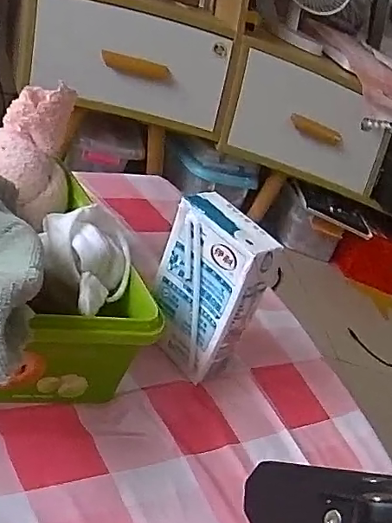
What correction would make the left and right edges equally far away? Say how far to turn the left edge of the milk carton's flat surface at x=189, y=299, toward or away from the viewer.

turn it 37 deg toward the viewer

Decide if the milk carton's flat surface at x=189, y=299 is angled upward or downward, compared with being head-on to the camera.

down

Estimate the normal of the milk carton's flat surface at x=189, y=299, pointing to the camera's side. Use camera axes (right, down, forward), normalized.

x=-0.57, y=0.17, z=-0.80

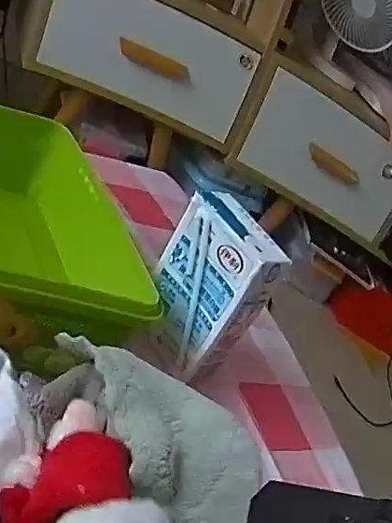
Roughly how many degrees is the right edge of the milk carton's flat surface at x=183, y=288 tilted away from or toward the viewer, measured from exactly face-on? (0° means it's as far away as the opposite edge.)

35 deg toward

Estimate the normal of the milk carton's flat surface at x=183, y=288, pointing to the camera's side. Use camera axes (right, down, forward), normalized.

x=-0.56, y=0.04, z=-0.83

